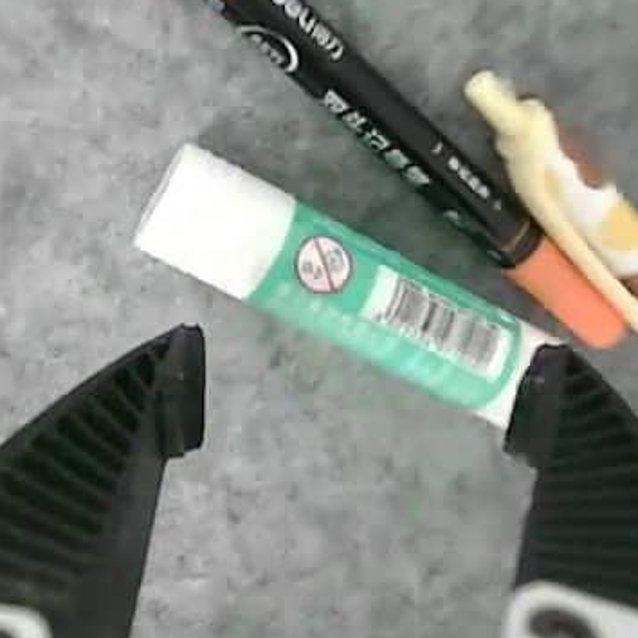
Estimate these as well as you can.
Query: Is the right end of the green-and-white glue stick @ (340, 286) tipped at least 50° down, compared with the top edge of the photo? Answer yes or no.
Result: no
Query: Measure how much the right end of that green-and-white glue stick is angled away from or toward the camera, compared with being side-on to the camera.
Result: away by 19°
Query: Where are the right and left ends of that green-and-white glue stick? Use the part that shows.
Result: (537, 387) and (155, 191)
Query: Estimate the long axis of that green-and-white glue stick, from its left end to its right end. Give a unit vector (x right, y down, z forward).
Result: [0.86, 0.42, 0.30]
